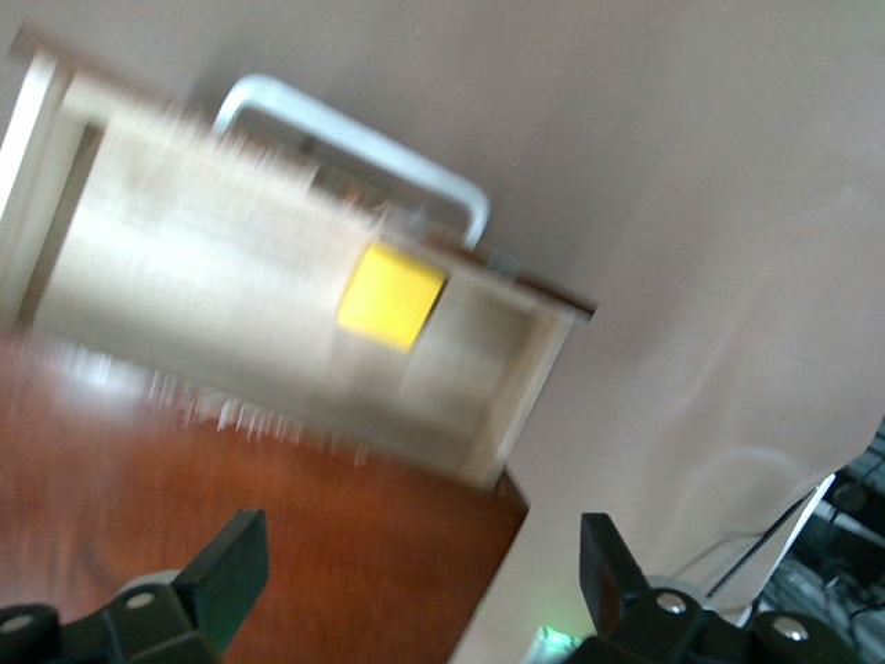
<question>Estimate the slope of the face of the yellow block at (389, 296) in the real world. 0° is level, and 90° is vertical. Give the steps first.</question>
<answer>Normal (right, down, forward): x=0.03, y=0.35, z=-0.94
Up: x=0.19, y=0.23, z=-0.95
Result: 12°</answer>
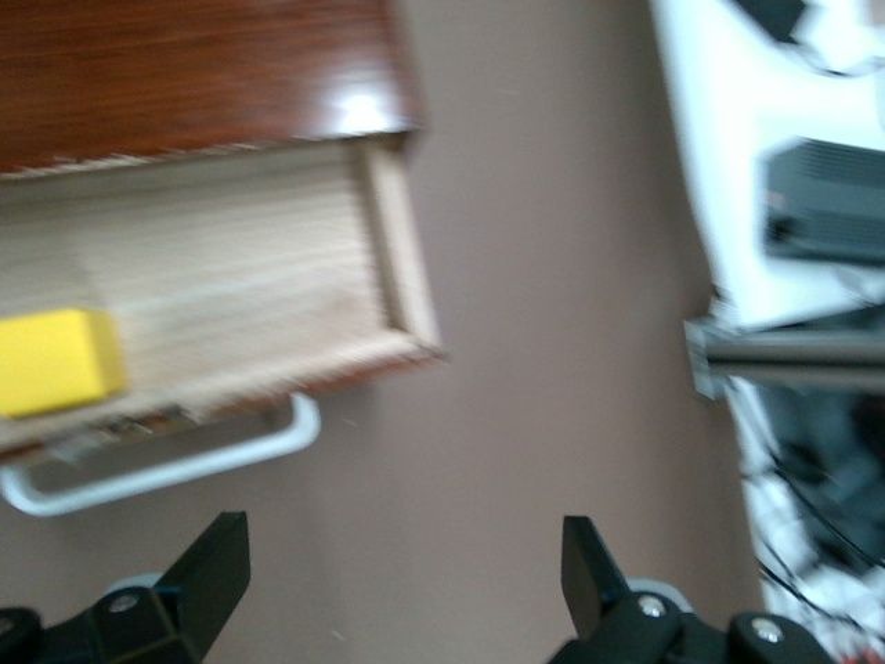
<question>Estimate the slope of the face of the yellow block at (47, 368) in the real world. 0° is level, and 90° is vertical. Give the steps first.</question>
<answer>Normal (right, down, forward): x=0.28, y=-0.08, z=-0.96
Up: x=0.26, y=-0.04, z=-0.96
Result: 2°</answer>
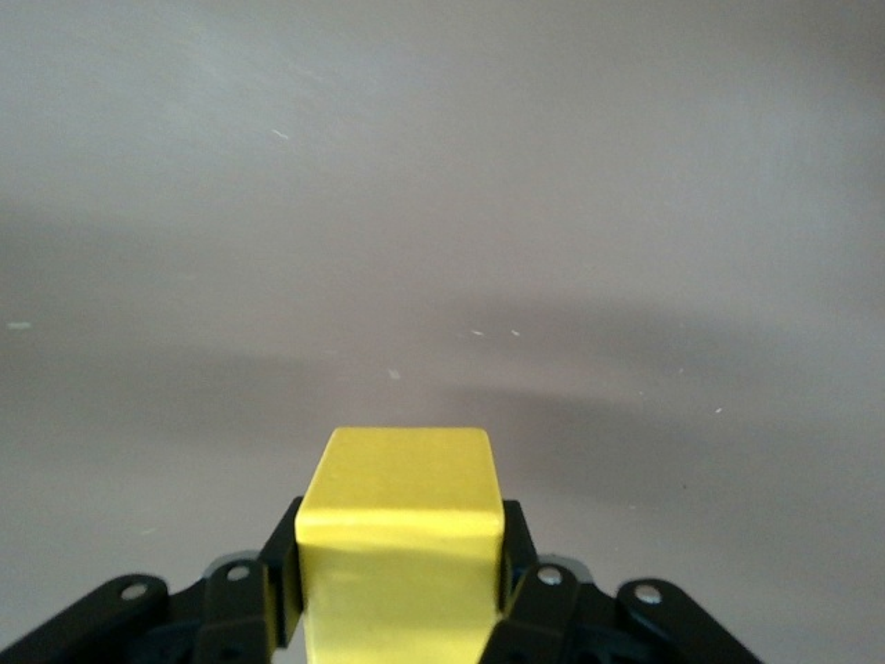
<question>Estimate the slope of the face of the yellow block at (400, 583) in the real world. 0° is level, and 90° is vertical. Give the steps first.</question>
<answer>Normal (right, down, forward): x=0.00, y=0.22, z=-0.98
Up: x=-0.02, y=0.24, z=-0.97
Result: 2°</answer>
